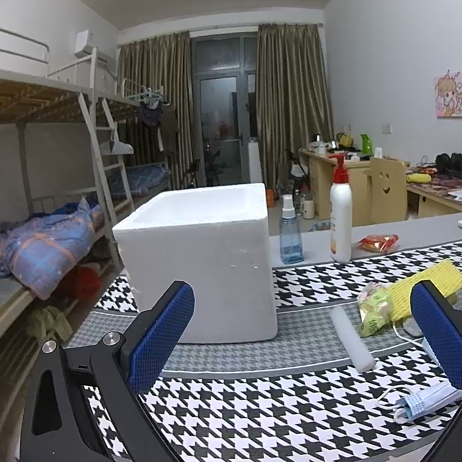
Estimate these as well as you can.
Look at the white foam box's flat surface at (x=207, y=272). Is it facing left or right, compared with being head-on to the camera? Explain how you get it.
Normal (right, down, forward): [-0.10, 0.36, -0.93]
Result: Left
